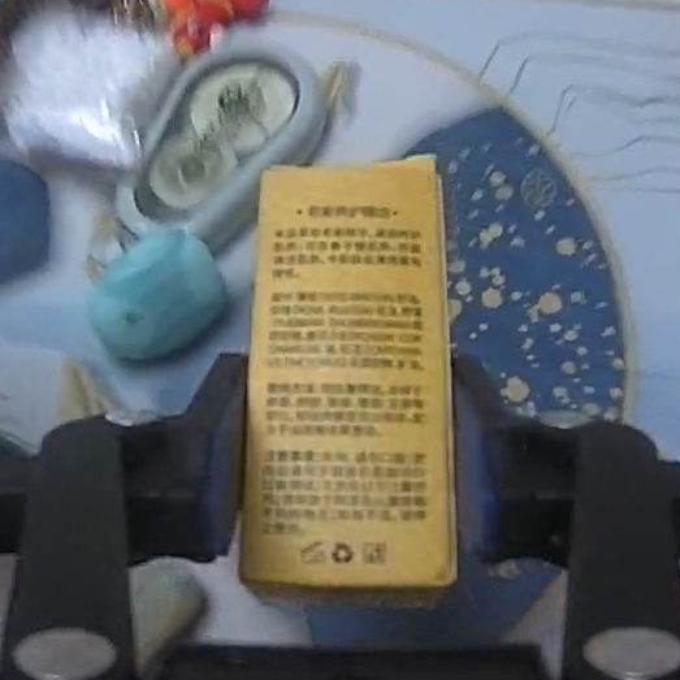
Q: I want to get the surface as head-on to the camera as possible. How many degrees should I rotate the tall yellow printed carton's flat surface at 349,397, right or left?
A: 0 degrees
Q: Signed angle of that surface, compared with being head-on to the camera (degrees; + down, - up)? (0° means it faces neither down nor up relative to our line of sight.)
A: -21
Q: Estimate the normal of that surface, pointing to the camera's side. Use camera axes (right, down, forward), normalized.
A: x=-0.01, y=-0.41, z=-0.91
